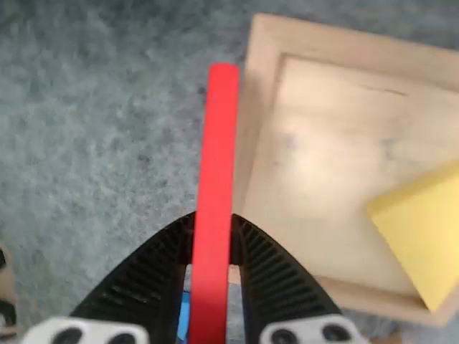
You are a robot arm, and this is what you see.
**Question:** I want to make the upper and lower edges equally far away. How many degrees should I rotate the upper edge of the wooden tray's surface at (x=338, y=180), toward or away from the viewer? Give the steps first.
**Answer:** Normal (right, down, forward): x=-0.10, y=0.50, z=-0.86
Result: turn it 32° away from the viewer

